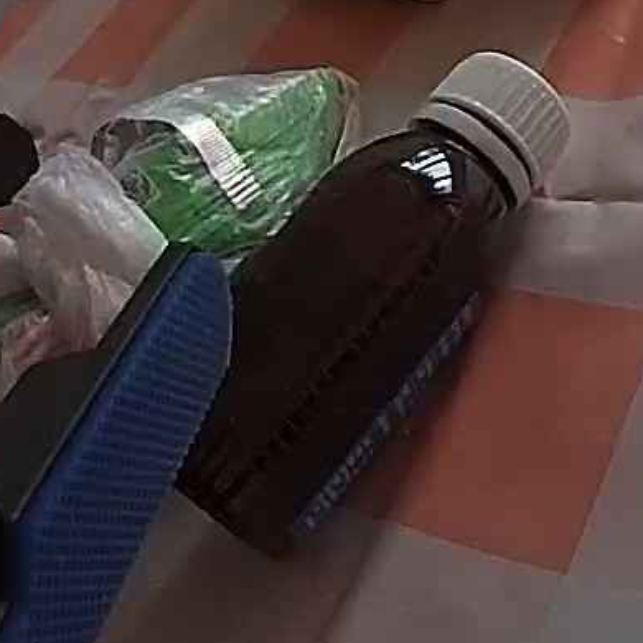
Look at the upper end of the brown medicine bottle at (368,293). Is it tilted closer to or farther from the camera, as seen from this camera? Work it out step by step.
Ends: upper (521,60); lower (217,524)
Axis, lower to upper (right, down, forward): (0.54, -0.80, 0.25)
Result: Farther from the camera
